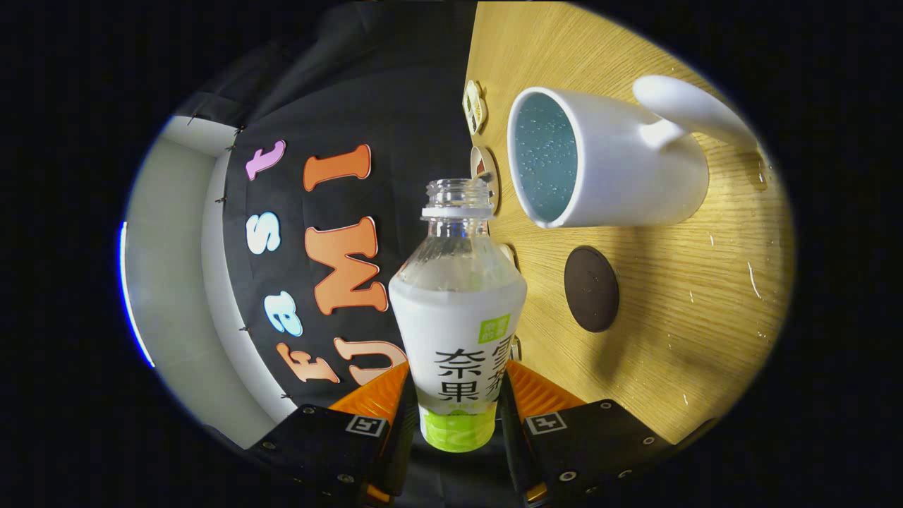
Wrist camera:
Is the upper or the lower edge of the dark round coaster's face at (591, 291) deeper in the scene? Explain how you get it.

Normal (right, down, forward): (-0.99, 0.12, -0.09)
Result: The lower edge

